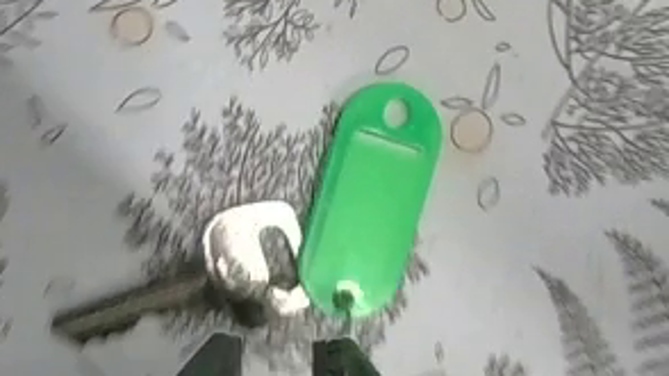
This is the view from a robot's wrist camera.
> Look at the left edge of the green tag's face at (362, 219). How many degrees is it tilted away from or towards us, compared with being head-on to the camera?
14 deg towards
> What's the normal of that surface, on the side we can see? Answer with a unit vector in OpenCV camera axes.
x=0.21, y=0.07, z=-0.98
